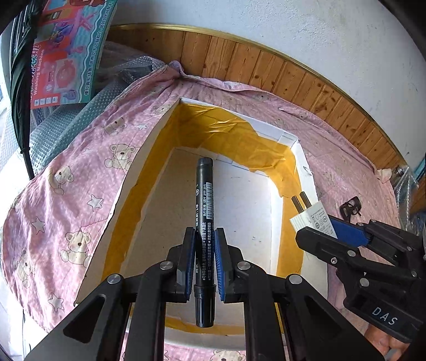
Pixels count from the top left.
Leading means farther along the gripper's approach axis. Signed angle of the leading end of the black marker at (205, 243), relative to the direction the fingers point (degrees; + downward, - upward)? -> -60
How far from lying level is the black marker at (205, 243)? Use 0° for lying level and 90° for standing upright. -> 17 deg
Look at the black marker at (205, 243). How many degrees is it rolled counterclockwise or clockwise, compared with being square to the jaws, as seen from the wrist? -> CW by 1 deg
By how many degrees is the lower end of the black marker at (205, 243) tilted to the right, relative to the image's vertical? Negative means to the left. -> -1
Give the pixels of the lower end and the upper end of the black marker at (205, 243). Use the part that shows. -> (203, 327) and (206, 157)
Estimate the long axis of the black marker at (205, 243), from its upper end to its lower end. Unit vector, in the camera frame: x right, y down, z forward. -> x=0.00, y=0.95, z=-0.31
